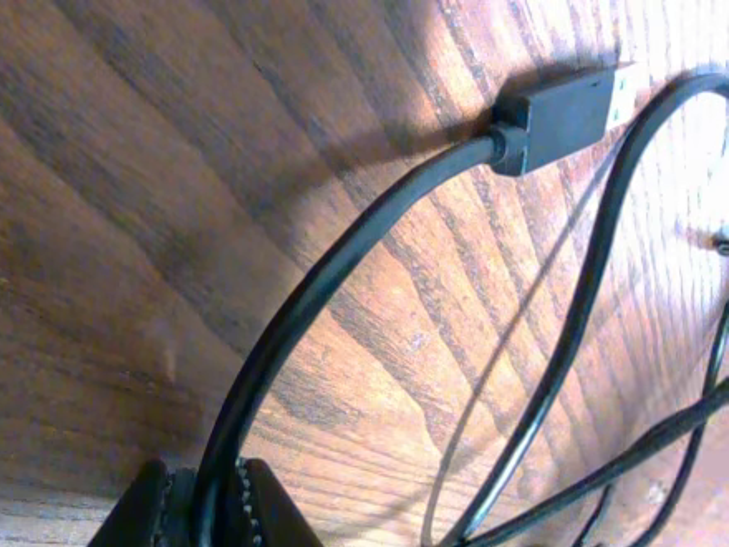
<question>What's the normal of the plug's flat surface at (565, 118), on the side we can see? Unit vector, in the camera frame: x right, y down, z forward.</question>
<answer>x=0.73, y=0.35, z=-0.58</answer>
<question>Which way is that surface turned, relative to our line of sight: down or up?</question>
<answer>Down.</answer>
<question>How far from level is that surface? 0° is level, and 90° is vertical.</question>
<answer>4°.</answer>
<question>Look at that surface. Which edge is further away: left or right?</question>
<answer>Right.</answer>
